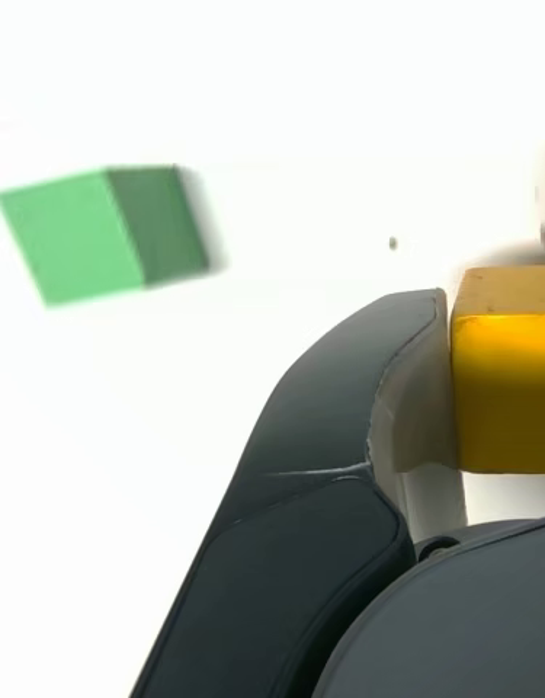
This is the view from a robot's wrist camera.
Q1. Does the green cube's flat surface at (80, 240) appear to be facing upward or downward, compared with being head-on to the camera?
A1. Down

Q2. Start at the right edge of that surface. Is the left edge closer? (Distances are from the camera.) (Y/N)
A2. N

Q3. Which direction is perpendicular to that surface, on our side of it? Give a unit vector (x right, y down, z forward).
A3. x=-0.38, y=0.31, z=-0.87

